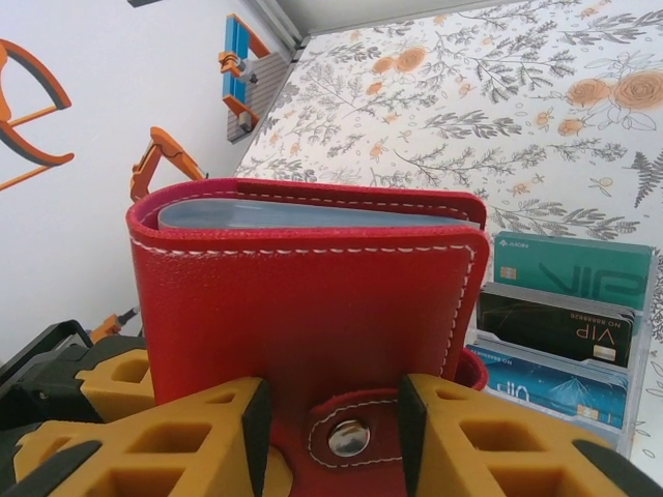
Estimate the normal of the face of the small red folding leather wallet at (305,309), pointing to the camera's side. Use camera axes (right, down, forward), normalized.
(0.04, 0.48, -0.88)
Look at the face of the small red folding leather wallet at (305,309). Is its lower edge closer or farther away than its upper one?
Farther away
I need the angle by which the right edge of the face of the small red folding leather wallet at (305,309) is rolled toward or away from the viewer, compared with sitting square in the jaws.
2 degrees away
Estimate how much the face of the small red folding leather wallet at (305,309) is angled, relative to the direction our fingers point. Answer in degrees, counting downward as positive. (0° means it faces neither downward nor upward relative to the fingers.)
2
